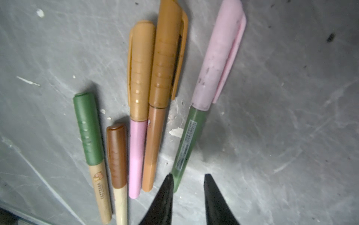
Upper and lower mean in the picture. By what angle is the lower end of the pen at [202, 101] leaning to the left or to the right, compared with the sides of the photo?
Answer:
to the left by 20 deg
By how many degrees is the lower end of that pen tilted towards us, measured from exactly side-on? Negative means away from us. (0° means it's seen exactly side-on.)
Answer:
-24
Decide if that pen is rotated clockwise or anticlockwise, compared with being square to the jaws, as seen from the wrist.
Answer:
clockwise
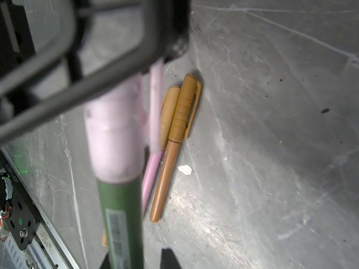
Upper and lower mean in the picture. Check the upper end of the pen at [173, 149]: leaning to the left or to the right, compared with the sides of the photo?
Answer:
to the right
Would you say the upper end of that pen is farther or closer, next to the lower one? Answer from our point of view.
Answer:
closer
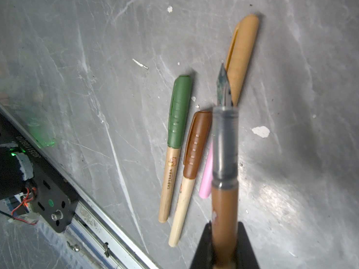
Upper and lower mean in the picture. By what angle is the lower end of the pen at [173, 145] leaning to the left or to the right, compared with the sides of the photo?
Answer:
to the left by 8 deg
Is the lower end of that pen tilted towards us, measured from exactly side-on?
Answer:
no
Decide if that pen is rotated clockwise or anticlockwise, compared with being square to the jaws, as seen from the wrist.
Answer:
clockwise
